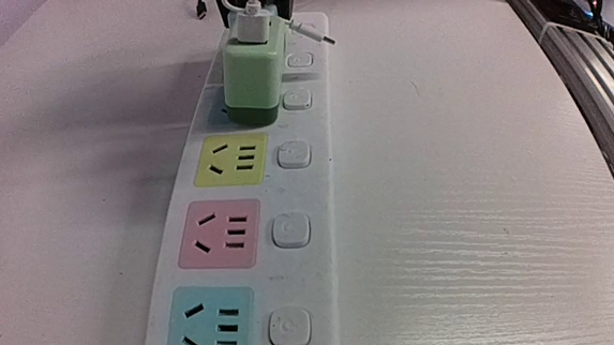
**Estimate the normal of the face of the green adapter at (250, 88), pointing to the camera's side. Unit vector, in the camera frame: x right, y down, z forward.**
[0.01, 0.77, -0.64]

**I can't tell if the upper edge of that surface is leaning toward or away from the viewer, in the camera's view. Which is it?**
toward

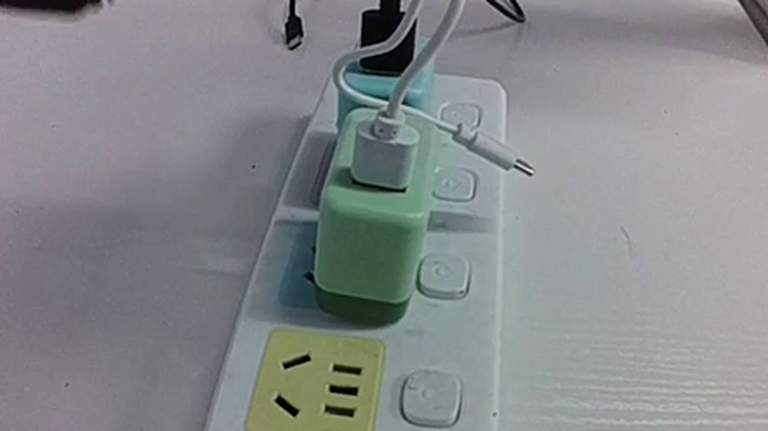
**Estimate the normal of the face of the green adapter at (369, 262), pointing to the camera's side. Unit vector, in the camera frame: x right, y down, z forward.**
[-0.13, 0.70, -0.70]

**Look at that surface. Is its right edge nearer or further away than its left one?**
nearer

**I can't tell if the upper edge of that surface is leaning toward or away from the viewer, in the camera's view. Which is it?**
toward

